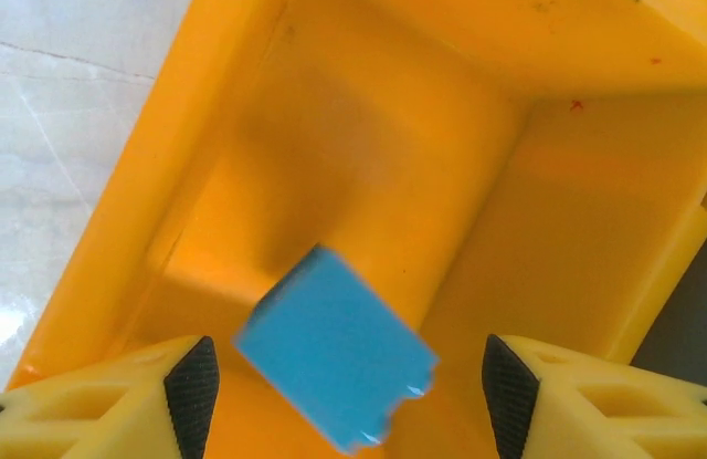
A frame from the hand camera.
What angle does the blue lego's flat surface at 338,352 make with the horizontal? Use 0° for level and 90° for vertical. 29°
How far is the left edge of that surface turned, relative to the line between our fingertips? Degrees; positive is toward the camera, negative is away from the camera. 0
